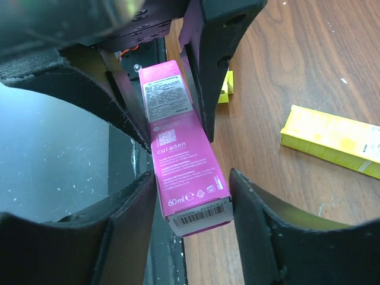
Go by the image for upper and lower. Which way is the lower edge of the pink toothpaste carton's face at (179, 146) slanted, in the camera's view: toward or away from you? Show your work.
Normal (right, down, forward): (-0.20, -0.66, -0.72)
Result: toward me
